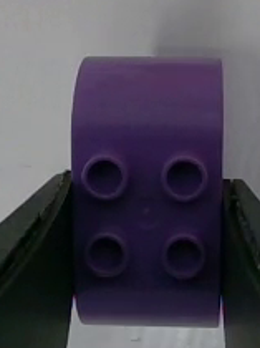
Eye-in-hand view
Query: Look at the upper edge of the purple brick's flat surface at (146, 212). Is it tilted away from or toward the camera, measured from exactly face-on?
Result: toward
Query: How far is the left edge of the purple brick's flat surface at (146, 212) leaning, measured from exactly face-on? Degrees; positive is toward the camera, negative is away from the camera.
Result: -5
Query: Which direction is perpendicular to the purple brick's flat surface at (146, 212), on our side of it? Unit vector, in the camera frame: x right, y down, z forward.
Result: [-0.12, 0.15, -0.98]
